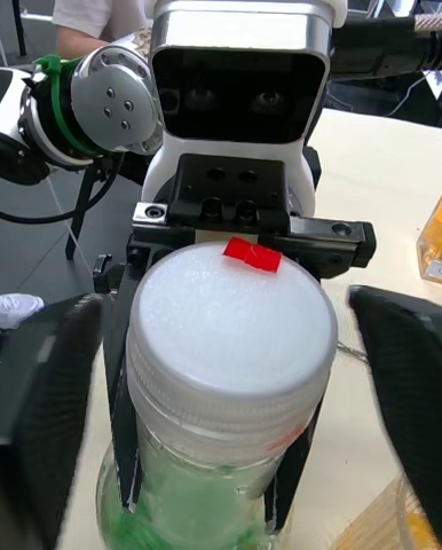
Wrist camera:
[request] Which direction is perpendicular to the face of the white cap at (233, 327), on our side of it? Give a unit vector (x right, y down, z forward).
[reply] [0.15, -0.68, -0.72]
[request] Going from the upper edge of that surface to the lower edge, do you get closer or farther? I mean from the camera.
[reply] closer
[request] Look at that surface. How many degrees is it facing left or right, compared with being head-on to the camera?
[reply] 12 degrees right
